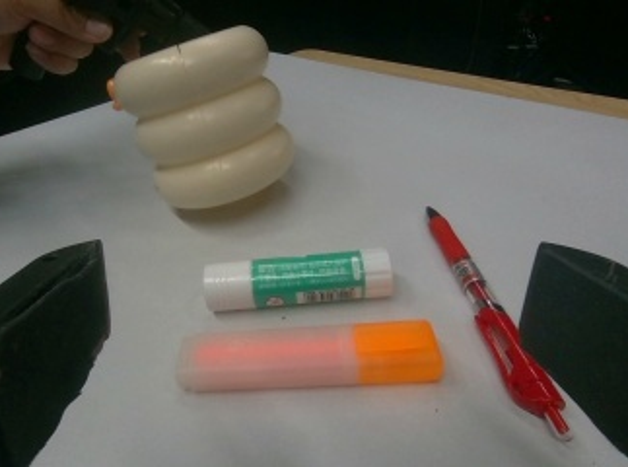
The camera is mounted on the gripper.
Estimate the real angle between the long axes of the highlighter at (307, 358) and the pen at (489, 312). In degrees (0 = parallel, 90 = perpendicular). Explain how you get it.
Ends: right (441, 348); left (177, 366)
Axis, left to right (right, down, forward): [1.00, -0.10, 0.00]
Other ends: upper (429, 206); lower (561, 441)
Other axis, lower to upper: [-0.09, -0.60, 0.79]
Result: 88 degrees
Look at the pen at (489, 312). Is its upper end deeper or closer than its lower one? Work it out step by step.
Ends: upper (429, 206); lower (561, 441)
Axis, lower to upper (right, down, forward): [-0.09, -0.60, 0.79]
Result: Deeper
